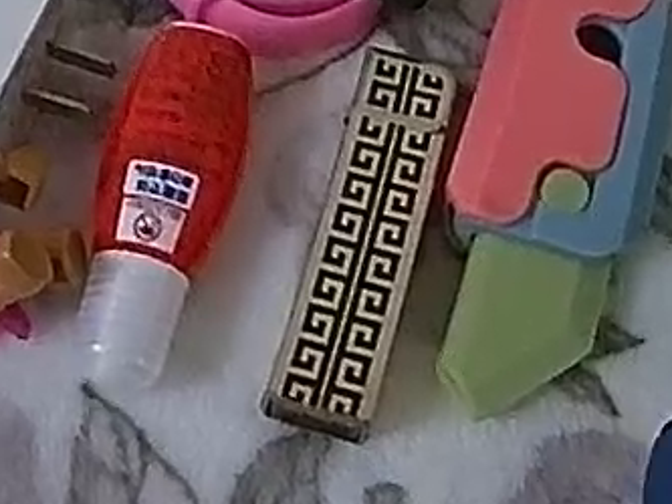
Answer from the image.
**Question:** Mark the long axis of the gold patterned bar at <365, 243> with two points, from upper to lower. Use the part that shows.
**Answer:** <418, 55> and <307, 430>

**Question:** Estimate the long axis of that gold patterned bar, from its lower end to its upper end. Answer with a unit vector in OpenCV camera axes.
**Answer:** (0.27, -0.88, 0.38)

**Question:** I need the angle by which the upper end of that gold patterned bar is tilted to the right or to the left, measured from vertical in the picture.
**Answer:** 16° to the right

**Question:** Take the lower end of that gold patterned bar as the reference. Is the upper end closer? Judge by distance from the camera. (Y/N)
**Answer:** N

